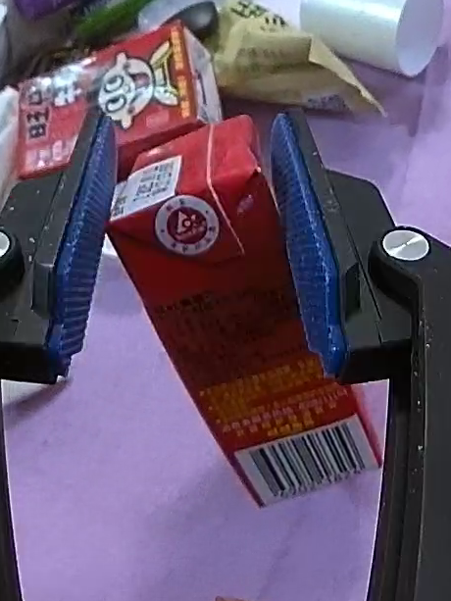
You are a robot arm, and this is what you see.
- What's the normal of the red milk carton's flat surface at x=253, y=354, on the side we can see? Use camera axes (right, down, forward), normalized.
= x=-0.09, y=0.52, z=-0.85
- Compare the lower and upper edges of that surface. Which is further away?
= the lower edge
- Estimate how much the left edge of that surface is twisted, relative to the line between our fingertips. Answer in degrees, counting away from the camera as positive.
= 9
